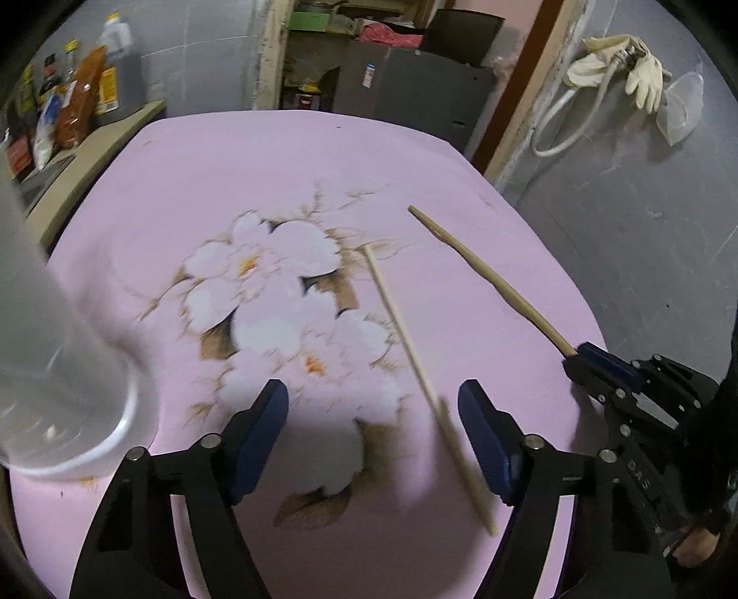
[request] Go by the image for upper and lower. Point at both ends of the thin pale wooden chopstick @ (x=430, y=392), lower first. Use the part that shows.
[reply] (x=493, y=536) and (x=362, y=246)
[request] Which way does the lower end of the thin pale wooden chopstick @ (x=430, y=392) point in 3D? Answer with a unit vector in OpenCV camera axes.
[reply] x=0.35, y=0.79, z=-0.50
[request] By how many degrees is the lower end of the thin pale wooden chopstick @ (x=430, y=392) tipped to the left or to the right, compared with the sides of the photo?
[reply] to the right by 24°
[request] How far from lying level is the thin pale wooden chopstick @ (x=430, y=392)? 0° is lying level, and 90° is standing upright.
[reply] 1°
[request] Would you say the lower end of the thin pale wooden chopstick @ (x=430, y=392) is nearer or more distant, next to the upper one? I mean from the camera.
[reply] nearer
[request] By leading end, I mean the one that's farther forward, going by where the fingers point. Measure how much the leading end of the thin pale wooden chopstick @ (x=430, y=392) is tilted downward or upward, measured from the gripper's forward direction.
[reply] upward by 44°
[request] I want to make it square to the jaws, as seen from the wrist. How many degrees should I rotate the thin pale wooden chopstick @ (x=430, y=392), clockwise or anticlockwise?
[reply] turn it clockwise by 28°
